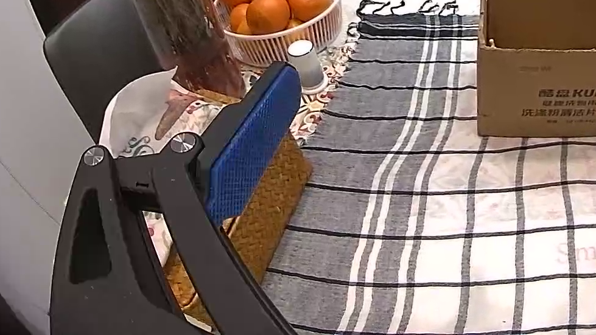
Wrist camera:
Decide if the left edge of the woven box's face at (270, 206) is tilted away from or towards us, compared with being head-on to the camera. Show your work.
Normal (right, down, forward): x=0.86, y=0.18, z=-0.47
Result: Towards us
